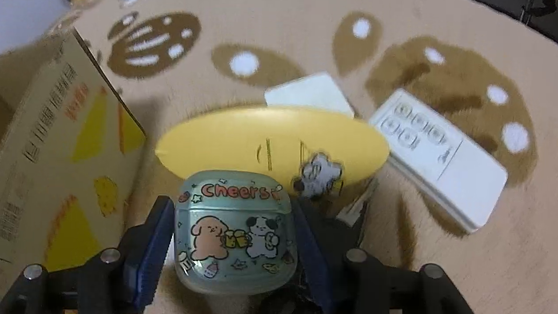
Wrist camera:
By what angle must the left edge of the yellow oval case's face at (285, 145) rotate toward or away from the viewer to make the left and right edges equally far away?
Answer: Turn it 1° away from the viewer
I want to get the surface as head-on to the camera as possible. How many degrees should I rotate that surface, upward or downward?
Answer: Turn it 8° up
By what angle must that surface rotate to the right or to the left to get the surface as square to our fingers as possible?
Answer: Turn it 10° right
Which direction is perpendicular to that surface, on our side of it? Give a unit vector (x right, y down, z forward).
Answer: x=0.00, y=0.18, z=-0.98
